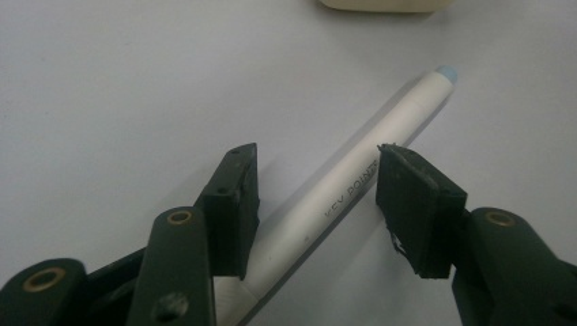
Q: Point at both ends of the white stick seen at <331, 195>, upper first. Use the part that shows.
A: <449, 67> and <215, 320>
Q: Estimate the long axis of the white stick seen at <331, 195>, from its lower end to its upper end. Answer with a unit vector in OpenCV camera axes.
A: (0.68, -0.64, 0.34)
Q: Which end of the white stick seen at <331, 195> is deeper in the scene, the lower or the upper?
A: The upper end
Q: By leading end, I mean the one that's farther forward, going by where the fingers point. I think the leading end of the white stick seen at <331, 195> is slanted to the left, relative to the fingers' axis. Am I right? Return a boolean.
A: False
